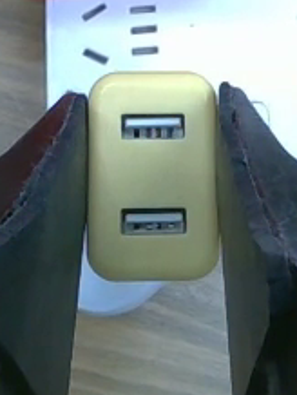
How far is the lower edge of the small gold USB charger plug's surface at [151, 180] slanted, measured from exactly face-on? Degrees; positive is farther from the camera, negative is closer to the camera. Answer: 1
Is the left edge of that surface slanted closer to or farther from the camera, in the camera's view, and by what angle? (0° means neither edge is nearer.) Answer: 6° closer to the camera
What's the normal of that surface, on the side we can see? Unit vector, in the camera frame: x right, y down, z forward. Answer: (0.10, 0.04, -0.99)
